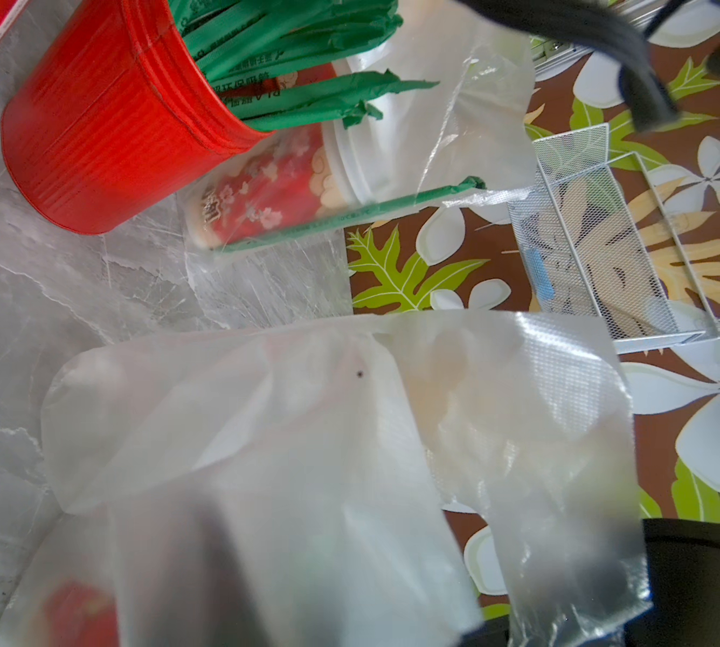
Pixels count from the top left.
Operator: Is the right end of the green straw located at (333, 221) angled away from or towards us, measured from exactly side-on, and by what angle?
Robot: towards us by 21 degrees
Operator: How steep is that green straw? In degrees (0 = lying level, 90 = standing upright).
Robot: 85 degrees
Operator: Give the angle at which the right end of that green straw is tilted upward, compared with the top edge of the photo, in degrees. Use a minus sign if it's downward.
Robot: 15
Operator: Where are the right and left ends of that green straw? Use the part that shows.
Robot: (485, 182) and (216, 252)
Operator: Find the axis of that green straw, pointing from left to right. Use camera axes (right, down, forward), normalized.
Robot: (0.95, -0.07, -0.30)
